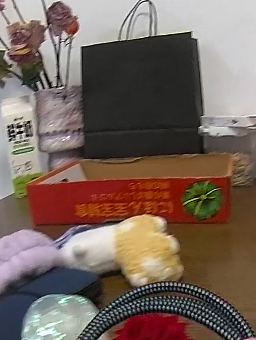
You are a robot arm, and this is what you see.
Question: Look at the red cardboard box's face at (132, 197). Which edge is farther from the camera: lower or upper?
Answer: lower

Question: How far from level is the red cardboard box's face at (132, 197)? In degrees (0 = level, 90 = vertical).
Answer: 88 degrees

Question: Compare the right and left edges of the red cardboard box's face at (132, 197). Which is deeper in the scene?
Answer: left

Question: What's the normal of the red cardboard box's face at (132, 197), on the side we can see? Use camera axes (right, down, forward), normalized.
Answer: [-0.26, 0.23, -0.94]

